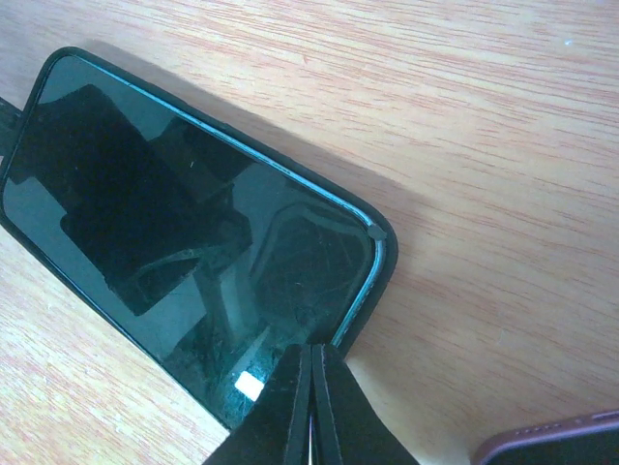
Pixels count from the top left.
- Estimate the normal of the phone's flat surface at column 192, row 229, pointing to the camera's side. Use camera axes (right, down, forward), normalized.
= (-0.35, -0.01, -0.94)
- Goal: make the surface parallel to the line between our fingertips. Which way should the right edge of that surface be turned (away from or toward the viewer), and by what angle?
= Turn it away from the viewer by 20°
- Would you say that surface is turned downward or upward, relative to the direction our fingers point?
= Up
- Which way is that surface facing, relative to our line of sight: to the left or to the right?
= Left
